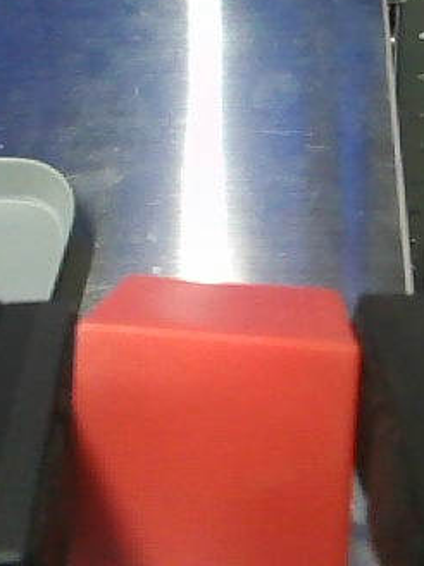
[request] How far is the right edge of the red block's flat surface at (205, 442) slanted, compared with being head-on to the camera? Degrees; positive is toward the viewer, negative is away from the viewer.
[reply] 1
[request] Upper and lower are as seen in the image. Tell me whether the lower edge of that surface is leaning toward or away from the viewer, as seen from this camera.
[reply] Away.
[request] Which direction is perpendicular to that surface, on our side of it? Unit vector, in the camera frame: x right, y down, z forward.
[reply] [-0.01, 0.26, -0.97]
